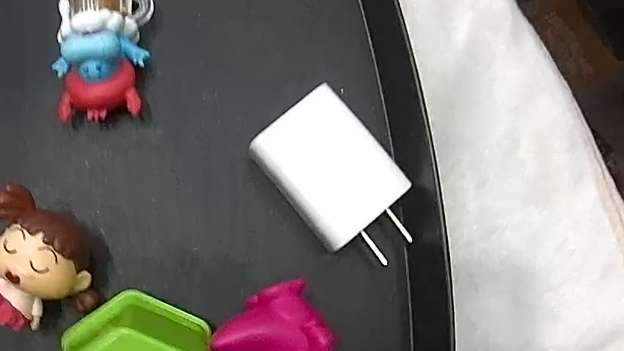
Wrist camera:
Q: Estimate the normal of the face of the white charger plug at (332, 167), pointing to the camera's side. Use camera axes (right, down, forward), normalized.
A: [0.09, -0.19, -0.98]
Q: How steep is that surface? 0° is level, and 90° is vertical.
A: 4°
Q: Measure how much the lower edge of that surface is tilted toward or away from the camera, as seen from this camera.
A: toward by 12°
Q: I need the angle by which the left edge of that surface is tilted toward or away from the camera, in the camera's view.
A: toward by 7°
